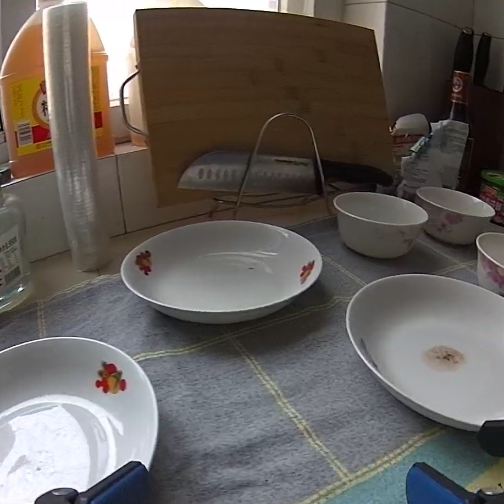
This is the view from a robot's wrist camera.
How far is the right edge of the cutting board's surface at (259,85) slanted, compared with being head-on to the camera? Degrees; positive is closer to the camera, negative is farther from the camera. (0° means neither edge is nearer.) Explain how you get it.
Normal (right, down, forward): (0.45, 0.07, -0.89)
Result: -29
